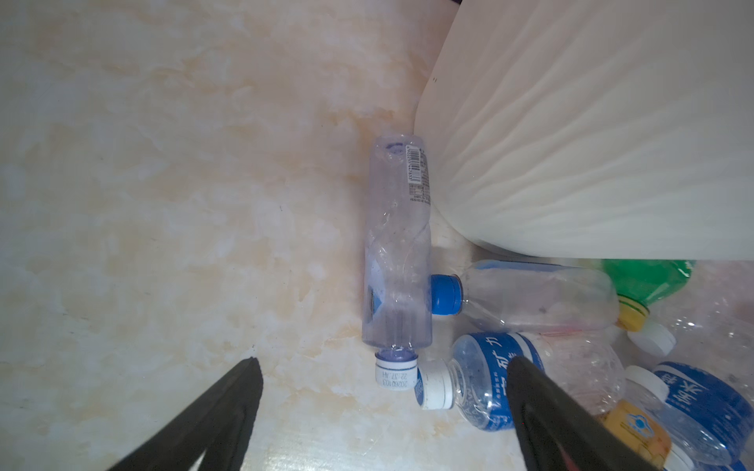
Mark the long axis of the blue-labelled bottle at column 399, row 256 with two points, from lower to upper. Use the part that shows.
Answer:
column 391, row 389 and column 405, row 135
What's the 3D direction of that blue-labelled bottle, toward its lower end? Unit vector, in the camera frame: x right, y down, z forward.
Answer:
(-0.07, 1.00, -0.07)
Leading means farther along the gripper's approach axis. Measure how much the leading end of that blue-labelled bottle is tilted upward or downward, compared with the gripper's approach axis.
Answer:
upward by 57 degrees
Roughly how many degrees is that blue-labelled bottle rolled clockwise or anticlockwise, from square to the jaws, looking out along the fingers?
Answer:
clockwise by 5 degrees
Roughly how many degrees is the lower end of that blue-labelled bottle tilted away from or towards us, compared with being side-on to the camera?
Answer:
0 degrees
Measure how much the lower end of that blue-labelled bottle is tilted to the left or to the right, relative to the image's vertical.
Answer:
to the left by 3 degrees
